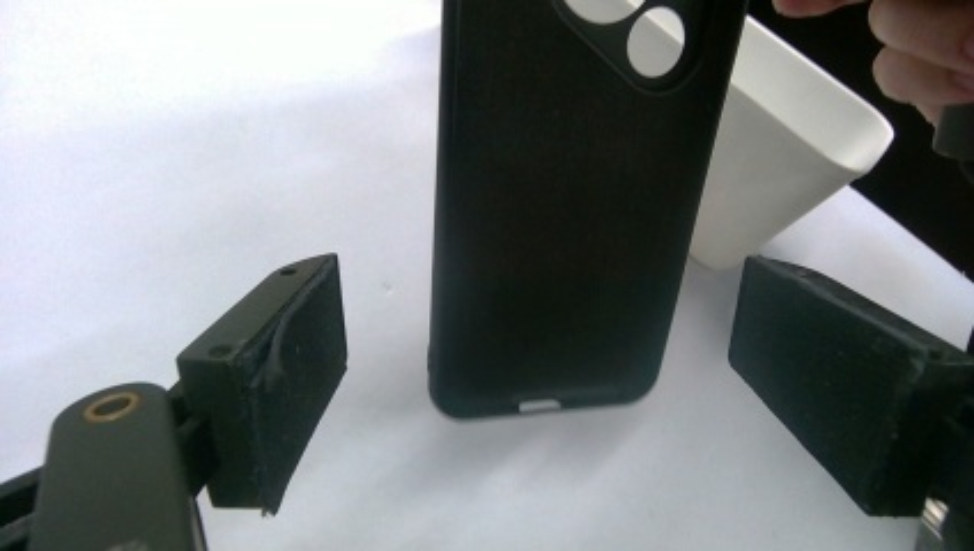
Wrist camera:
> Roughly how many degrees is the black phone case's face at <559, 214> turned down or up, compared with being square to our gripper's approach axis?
4 degrees down
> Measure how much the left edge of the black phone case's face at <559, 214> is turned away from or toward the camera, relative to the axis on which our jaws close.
16 degrees toward the camera
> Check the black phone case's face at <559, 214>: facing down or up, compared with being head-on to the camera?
Down
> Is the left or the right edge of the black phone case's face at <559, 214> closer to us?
The left edge
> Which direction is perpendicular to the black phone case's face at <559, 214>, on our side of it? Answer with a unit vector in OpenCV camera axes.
[0.27, 0.35, -0.90]
